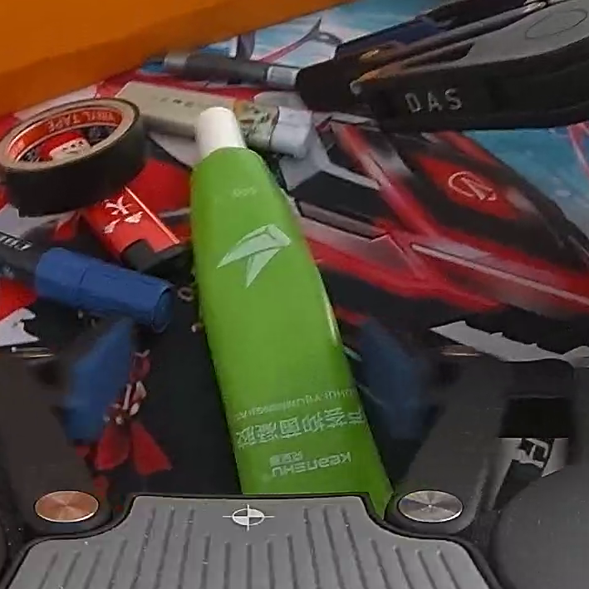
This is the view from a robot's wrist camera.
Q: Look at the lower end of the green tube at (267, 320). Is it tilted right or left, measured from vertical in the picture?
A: Right.
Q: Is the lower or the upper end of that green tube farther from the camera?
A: The upper end.
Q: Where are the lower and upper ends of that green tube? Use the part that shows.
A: (324, 529) and (212, 108)
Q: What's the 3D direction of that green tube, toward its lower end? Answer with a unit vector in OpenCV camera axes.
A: (0.24, 0.75, -0.62)
